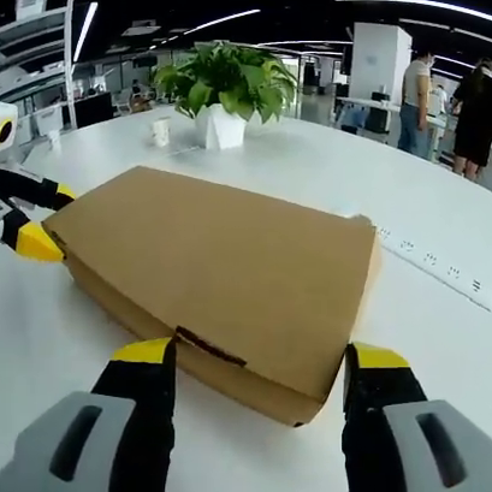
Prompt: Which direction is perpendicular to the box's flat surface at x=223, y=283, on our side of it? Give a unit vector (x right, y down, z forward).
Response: (-0.04, -0.75, -0.66)

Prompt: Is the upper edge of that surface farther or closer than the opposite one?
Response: Farther.

